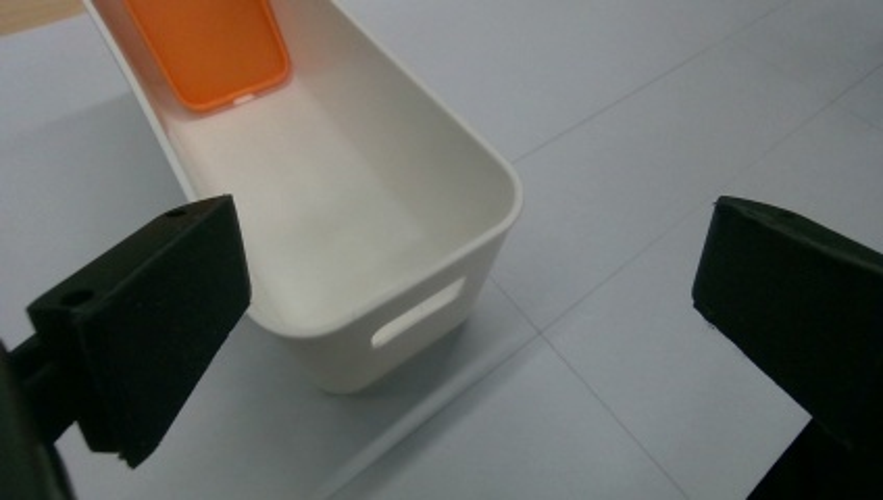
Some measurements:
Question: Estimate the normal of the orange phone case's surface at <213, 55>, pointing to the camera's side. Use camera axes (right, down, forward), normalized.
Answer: [0.50, 0.44, -0.74]

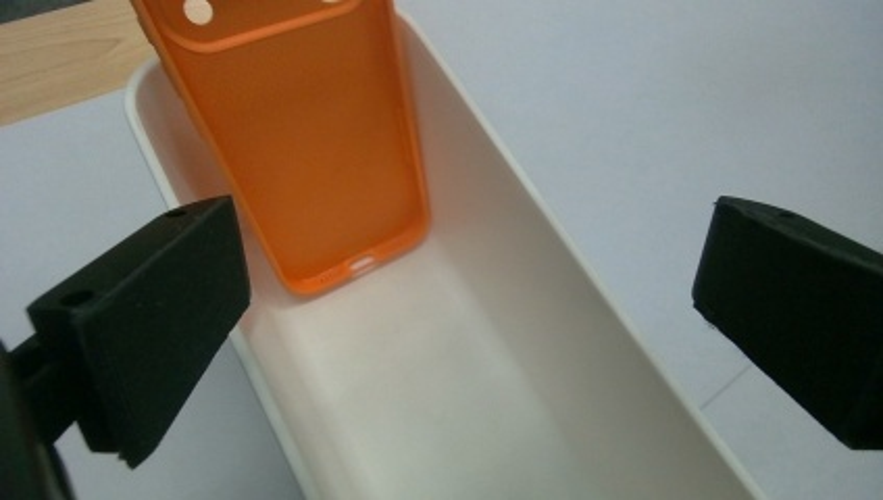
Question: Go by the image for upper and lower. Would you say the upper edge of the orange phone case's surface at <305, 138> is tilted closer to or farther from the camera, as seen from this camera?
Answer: Closer.

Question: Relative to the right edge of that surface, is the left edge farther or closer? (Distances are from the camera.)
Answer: Closer.

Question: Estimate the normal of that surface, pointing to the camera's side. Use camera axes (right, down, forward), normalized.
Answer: [0.46, 0.57, -0.68]

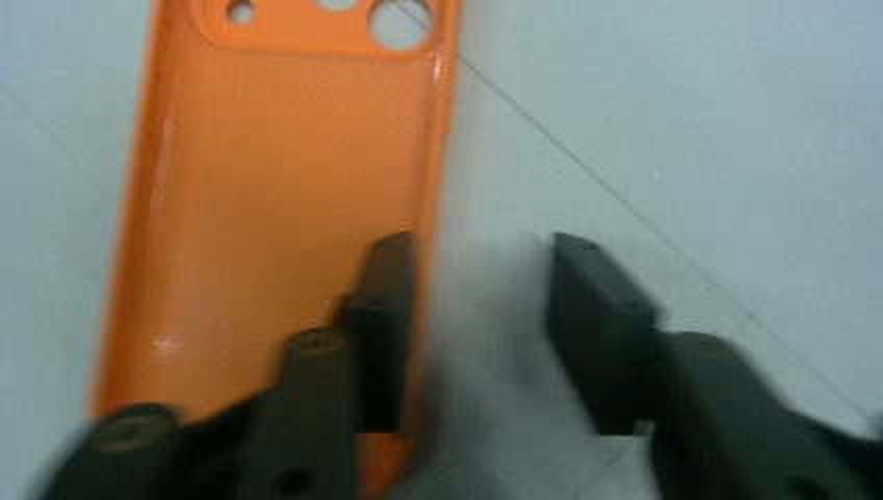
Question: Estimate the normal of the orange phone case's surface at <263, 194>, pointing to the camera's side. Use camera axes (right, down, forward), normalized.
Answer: [-0.06, -0.06, -1.00]

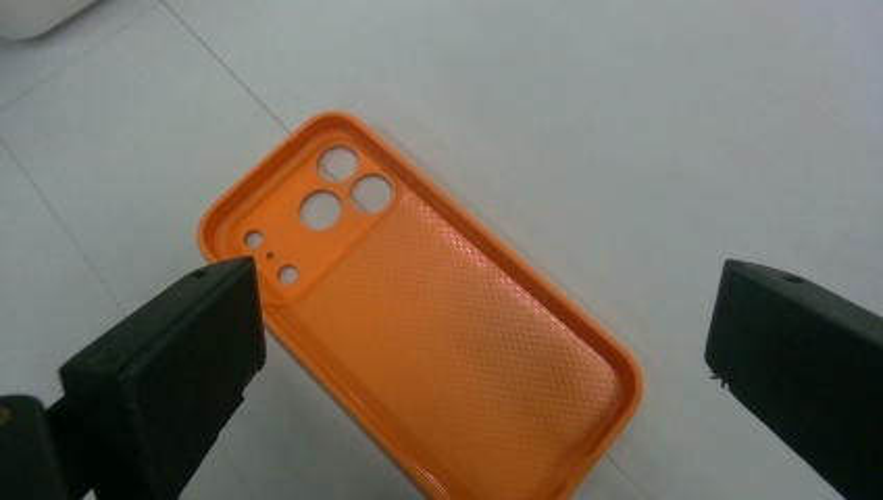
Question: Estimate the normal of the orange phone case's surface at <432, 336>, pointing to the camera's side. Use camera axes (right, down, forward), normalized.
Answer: [-0.04, -0.29, -0.96]

